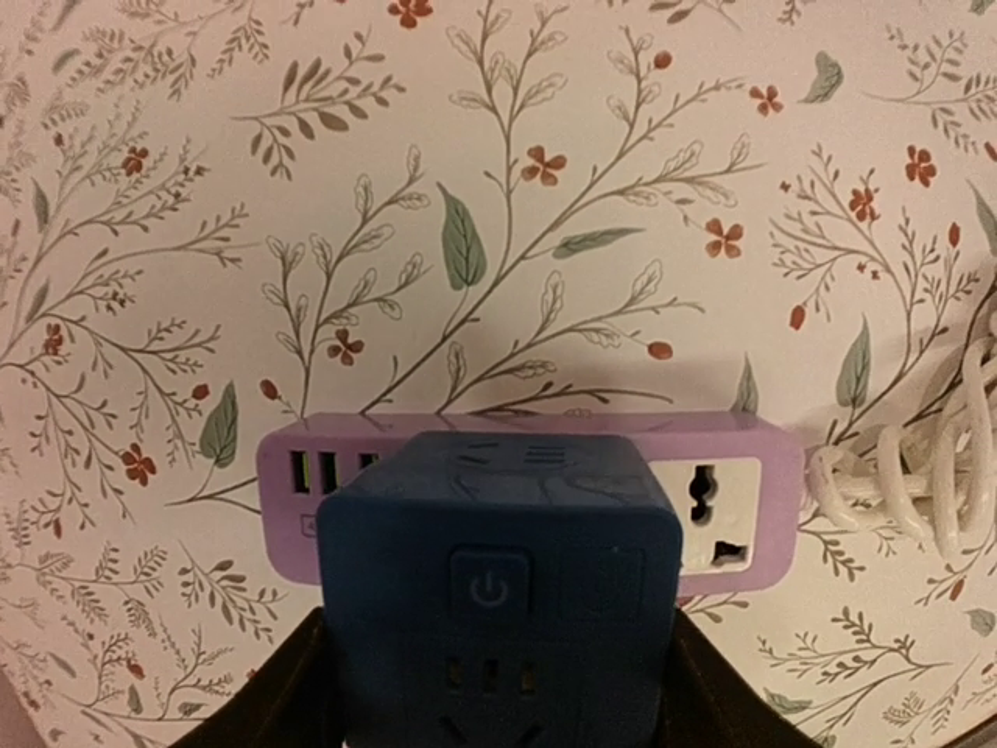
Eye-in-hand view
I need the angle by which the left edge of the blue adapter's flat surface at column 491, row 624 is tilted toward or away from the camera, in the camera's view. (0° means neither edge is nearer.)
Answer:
7° away.
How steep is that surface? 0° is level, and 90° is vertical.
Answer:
4°.
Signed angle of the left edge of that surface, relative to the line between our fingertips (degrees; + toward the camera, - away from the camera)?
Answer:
-6
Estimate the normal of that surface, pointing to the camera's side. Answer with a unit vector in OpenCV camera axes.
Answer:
[-0.09, 0.02, -1.00]
